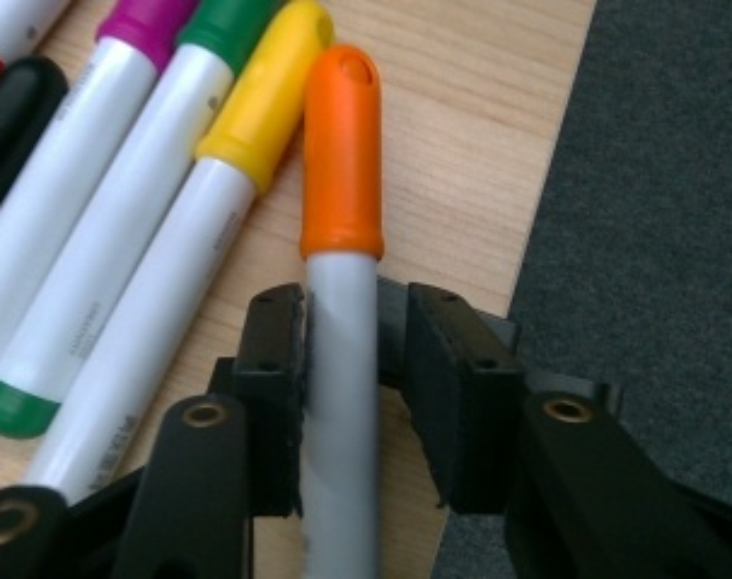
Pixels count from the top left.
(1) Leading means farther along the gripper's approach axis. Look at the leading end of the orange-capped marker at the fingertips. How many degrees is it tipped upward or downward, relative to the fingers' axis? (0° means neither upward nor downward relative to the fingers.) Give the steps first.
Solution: Ends: upper (340, 46); lower (342, 576)
Axis, lower to upper (right, down, forward): x=-0.01, y=-0.99, z=0.17
Fingers: x=-0.11, y=-0.31, z=0.95
Result: Upward by 62°
